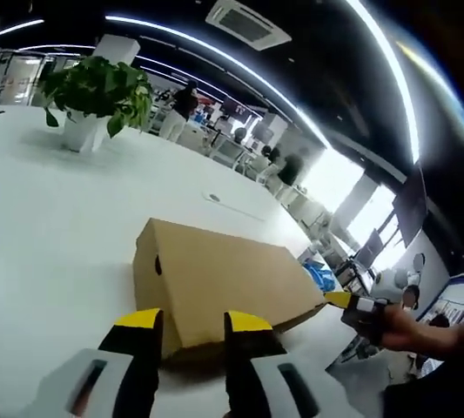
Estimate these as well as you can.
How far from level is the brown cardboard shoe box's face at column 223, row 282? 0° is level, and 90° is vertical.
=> 2°.
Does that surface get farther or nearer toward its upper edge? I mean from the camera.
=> Farther.
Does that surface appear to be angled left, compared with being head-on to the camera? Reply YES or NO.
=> NO
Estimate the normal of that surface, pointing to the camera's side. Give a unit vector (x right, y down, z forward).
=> (0.52, -0.78, -0.34)
